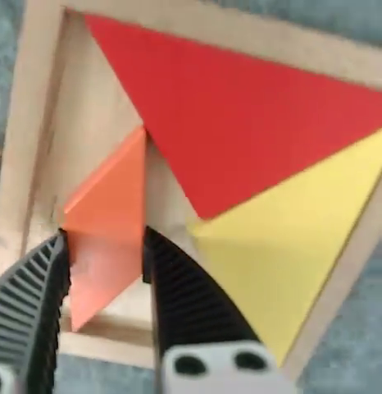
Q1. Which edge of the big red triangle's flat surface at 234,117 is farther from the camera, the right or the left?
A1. The right edge.

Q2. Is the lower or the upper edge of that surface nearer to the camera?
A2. The upper edge.

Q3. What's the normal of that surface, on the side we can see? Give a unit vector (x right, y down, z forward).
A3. [0.14, 0.34, -0.93]

